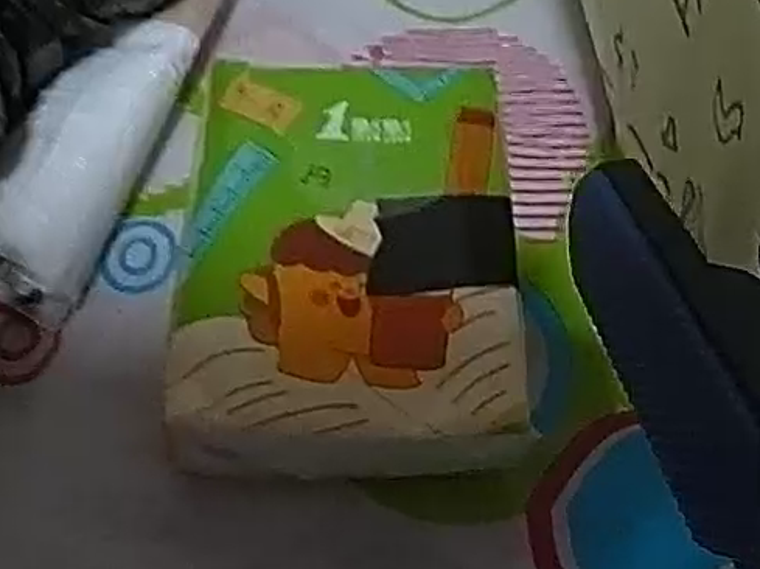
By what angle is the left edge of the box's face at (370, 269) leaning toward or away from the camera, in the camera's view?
toward by 7 degrees
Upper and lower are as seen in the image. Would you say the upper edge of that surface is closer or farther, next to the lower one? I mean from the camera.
farther
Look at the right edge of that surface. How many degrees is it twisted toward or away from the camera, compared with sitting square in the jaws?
0 degrees
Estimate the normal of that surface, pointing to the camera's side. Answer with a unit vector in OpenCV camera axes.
[0.11, -0.47, -0.88]
